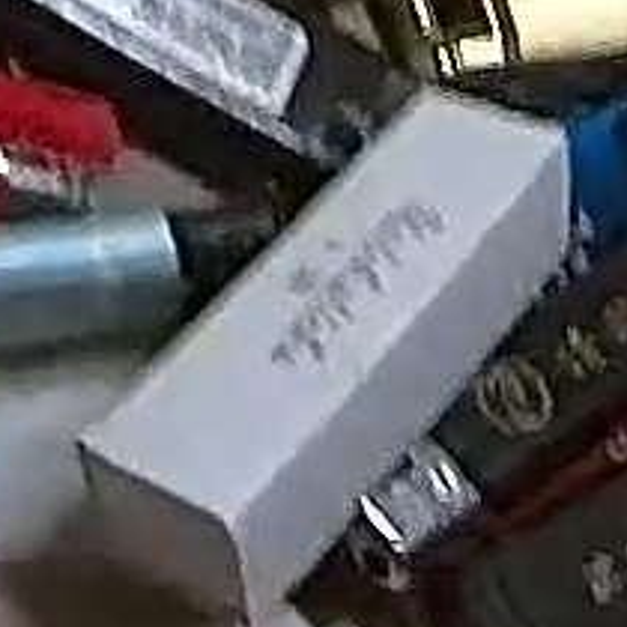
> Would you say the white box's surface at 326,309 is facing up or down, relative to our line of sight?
Up.
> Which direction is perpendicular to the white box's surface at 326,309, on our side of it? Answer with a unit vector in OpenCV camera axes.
x=0.00, y=-0.66, z=-0.75
